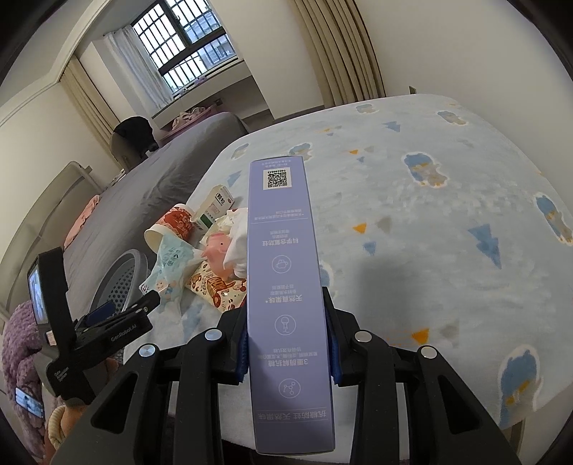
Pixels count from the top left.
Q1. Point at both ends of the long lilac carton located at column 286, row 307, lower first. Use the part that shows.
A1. column 298, row 454 and column 276, row 157

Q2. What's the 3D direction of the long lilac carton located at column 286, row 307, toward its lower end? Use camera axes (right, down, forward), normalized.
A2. [0.07, 0.87, -0.50]

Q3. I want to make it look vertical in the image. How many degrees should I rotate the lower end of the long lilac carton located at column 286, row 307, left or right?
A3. turn it left by 4 degrees

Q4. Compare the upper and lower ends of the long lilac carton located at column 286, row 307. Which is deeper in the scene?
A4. upper

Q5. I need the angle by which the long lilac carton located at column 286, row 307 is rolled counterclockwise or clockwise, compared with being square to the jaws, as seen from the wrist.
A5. counterclockwise by 6 degrees

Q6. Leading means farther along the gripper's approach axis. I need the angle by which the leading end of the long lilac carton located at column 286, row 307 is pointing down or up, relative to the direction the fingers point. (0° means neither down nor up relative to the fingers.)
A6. up by 48 degrees

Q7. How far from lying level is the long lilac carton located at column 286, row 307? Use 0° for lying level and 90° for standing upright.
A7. 14 degrees

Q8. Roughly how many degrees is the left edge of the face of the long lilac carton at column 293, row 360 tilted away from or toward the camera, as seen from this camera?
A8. away by 2 degrees

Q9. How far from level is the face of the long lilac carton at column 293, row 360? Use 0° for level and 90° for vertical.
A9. 21 degrees

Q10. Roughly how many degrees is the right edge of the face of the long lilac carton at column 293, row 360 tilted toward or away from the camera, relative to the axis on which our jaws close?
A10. toward by 3 degrees

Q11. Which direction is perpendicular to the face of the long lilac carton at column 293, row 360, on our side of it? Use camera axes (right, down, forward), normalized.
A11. [-0.06, -0.53, -0.85]

